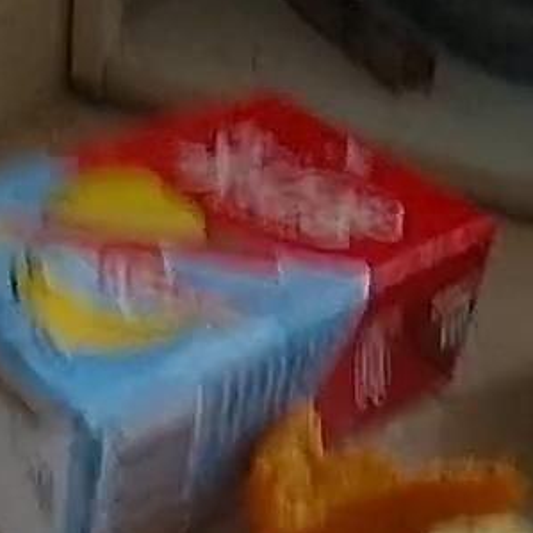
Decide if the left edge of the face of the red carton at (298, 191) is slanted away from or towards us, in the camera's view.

Towards

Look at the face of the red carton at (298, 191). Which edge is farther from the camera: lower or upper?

Upper

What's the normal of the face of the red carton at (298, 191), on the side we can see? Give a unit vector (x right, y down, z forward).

[0.16, -0.81, -0.56]

